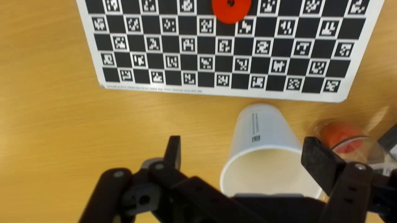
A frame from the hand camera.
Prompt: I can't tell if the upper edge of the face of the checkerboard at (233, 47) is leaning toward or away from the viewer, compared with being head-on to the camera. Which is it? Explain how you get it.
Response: Normal (right, down, forward): x=-0.15, y=0.53, z=-0.83
Result: Toward

